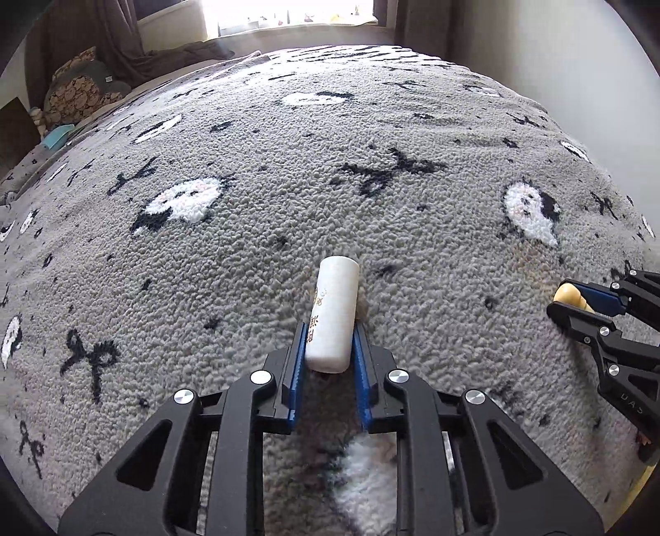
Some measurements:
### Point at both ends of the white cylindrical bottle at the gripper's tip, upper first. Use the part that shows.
<340, 256> and <324, 372>

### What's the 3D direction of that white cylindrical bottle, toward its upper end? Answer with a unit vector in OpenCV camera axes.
x=0.12, y=-0.81, z=0.57

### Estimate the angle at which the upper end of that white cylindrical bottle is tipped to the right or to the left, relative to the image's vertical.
to the right by 8 deg

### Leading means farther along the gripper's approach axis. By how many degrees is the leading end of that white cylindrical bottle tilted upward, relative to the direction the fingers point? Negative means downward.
39

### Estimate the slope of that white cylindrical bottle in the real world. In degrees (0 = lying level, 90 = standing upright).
2 deg

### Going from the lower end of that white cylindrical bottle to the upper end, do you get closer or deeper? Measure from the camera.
deeper

